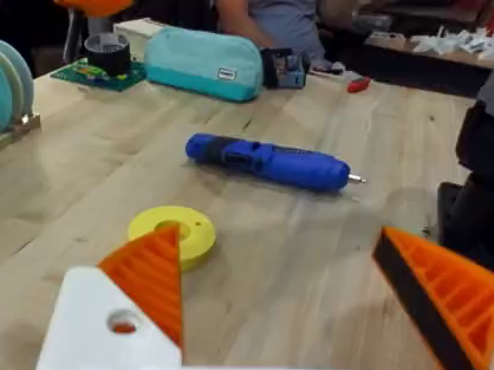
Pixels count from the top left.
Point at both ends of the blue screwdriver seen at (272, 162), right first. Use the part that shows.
(365, 182) and (186, 144)

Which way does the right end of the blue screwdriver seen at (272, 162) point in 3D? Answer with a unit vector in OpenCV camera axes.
(0.95, 0.23, -0.21)

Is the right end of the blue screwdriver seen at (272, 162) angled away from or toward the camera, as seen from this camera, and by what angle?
10° toward.

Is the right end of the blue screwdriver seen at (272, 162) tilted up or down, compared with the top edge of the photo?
Down.

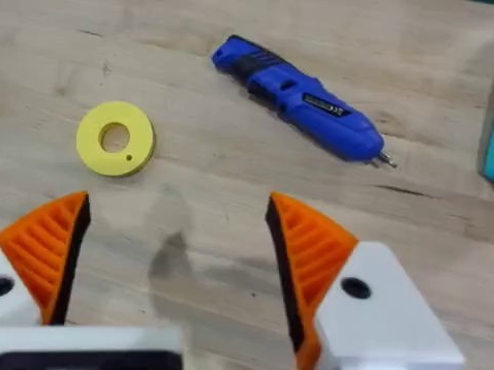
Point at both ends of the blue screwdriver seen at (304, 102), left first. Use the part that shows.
(223, 39) and (391, 170)

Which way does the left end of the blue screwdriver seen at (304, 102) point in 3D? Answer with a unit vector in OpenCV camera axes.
(-0.74, -0.67, 0.07)

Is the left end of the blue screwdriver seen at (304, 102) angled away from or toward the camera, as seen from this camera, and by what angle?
6° away.

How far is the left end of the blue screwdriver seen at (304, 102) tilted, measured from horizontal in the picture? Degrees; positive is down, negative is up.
-38

